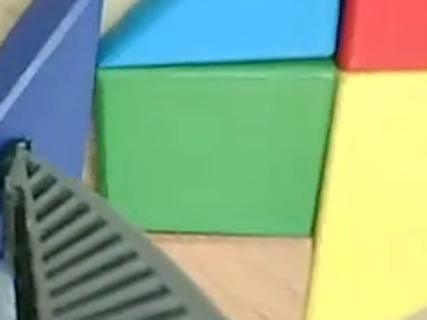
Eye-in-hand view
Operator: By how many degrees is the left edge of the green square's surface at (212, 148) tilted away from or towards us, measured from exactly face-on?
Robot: 7° towards
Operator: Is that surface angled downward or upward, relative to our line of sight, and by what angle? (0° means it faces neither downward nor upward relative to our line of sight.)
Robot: 38° down
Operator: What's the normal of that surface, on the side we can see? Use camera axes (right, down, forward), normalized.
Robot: (0.10, 0.62, -0.78)
